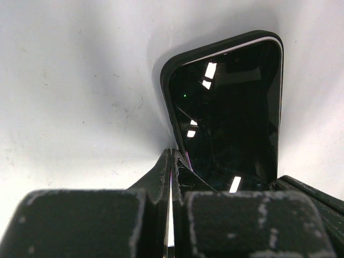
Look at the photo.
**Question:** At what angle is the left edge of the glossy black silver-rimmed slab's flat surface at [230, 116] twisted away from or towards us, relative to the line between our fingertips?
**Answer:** towards us by 14 degrees

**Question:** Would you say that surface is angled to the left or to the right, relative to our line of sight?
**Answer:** to the right

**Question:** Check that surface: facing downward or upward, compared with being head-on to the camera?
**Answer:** downward

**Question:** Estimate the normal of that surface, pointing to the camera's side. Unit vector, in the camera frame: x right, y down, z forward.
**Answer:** x=0.25, y=0.47, z=-0.85

